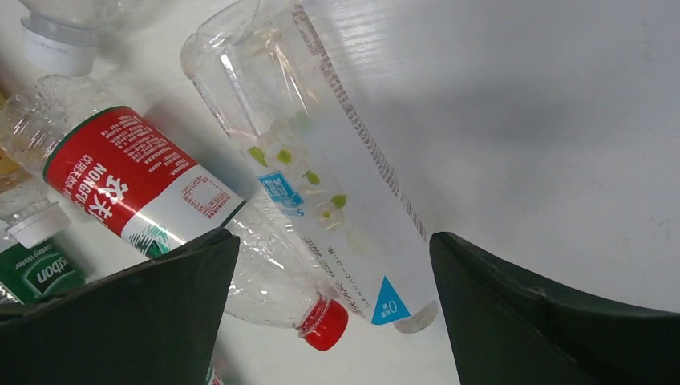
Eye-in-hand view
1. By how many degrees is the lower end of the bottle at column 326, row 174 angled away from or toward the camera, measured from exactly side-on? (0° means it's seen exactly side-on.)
Away by 15°.
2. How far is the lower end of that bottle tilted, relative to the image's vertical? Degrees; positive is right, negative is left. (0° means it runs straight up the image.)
31
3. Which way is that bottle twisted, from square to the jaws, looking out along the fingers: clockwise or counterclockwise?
Counterclockwise.
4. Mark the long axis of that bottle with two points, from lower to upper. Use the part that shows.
column 420, row 331 and column 227, row 7
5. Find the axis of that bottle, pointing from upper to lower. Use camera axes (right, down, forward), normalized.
x=0.49, y=0.83, z=0.26
